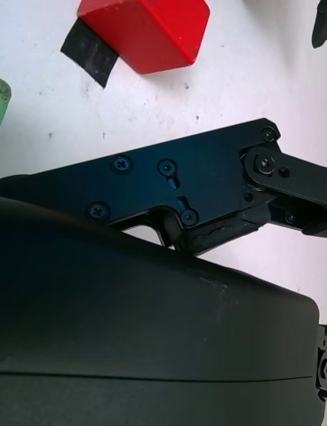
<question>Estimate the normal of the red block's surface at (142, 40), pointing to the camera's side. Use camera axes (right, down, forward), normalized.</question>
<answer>[-0.26, 0.94, -0.21]</answer>
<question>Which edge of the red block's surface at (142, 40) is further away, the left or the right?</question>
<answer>Left.</answer>
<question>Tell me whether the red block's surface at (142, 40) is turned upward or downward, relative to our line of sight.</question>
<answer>Down.</answer>
